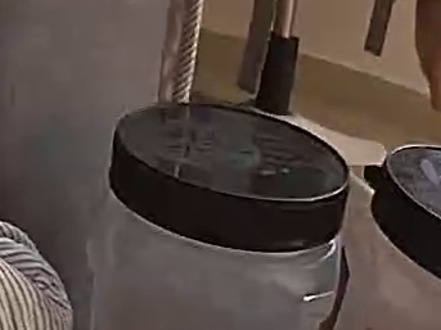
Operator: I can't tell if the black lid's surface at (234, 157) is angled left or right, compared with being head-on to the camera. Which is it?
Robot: right
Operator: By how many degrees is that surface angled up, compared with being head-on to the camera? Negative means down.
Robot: 66
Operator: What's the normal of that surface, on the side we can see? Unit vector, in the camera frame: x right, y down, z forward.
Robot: (0.17, -0.90, -0.41)
